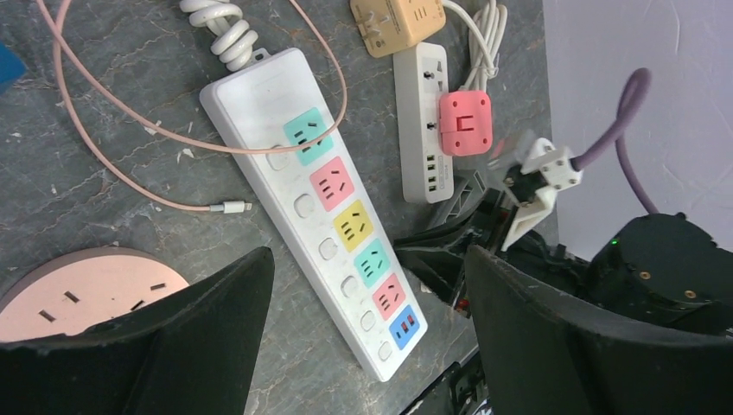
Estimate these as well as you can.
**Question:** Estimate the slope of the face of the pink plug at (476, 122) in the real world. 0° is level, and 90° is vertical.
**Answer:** 18 degrees

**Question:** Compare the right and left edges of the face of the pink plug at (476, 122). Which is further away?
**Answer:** the right edge

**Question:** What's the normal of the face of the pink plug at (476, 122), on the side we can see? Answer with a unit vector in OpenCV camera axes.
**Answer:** [0.39, 0.11, -0.91]

